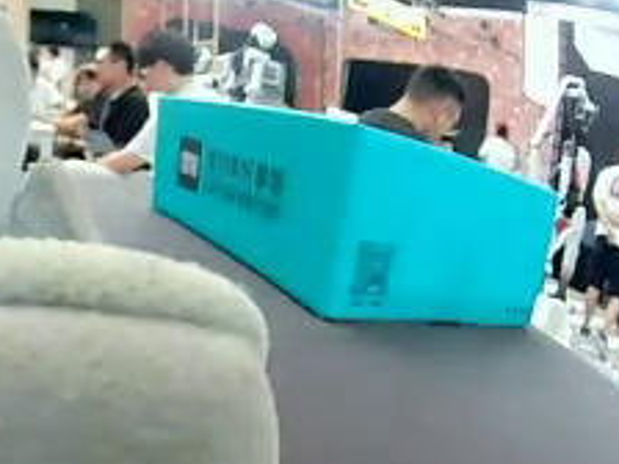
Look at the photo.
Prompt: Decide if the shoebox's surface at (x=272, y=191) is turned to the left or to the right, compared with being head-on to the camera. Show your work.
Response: Normal (right, down, forward): x=-0.79, y=-0.07, z=-0.61
Result: left

